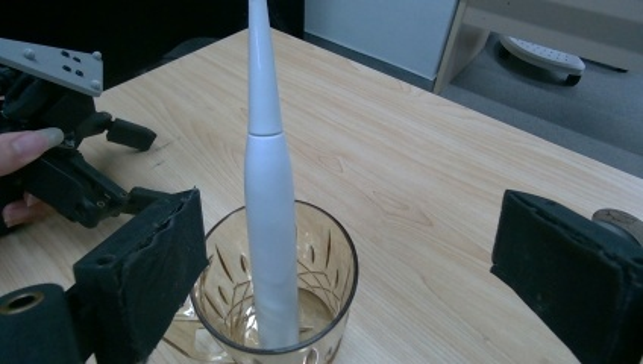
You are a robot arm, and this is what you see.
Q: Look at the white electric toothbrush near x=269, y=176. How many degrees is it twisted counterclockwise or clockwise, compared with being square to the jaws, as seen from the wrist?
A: 0 degrees.
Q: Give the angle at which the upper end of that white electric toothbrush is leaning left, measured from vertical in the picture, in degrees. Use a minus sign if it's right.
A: 3
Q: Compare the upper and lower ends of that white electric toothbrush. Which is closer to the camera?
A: The upper end.
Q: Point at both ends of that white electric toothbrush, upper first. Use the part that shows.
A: x=259, y=0 and x=279, y=347
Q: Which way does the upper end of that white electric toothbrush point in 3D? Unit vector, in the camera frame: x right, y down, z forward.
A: x=0.00, y=-0.94, z=-0.35
